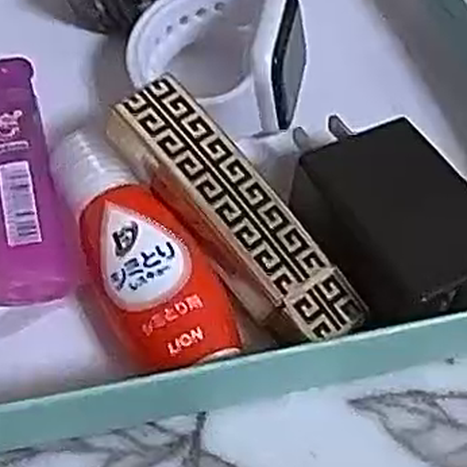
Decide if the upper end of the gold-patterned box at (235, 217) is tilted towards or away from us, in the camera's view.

Away from us.

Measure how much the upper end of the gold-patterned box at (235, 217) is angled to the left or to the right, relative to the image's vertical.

39° to the left.

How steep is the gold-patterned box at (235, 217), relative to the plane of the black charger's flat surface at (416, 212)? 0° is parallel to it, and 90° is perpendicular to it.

20°.

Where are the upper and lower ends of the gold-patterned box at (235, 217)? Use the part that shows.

(129, 91) and (335, 347)

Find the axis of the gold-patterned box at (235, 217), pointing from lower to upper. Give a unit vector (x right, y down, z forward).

x=-0.62, y=-0.77, z=0.15

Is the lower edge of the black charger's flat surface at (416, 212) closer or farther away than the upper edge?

Closer.

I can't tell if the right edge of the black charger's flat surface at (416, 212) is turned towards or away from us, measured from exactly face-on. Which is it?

Away from us.

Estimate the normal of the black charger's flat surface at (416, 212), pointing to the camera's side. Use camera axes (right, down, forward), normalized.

x=0.08, y=-0.64, z=-0.76

